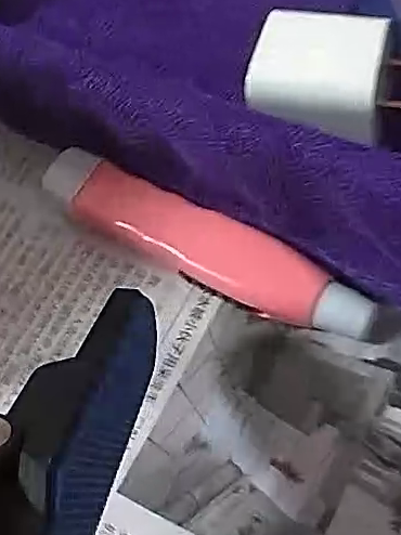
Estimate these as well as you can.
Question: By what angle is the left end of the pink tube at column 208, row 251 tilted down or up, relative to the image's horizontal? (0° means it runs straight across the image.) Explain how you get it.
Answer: Ends: left column 48, row 167; right column 372, row 327
Result: 26 degrees up

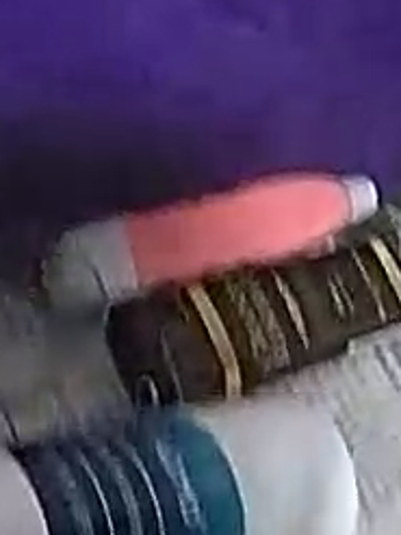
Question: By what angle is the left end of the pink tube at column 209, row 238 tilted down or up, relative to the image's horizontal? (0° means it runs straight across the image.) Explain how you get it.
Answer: Ends: left column 39, row 280; right column 376, row 193
Result: 14 degrees down

